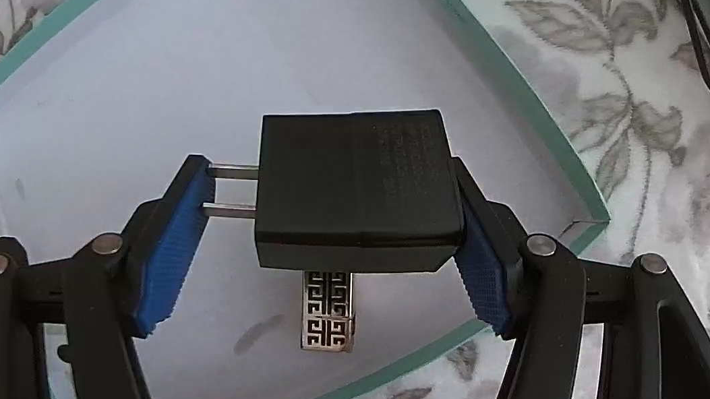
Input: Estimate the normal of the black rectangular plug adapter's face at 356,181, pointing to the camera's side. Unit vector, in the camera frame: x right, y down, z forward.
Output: (0.05, -0.44, -0.90)
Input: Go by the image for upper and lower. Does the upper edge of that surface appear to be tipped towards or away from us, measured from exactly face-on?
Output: away
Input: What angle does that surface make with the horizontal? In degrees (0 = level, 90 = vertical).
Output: 27°
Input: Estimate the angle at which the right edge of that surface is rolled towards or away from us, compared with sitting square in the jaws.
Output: towards by 2°
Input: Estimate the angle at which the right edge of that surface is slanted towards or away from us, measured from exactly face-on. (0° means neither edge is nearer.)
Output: away by 3°
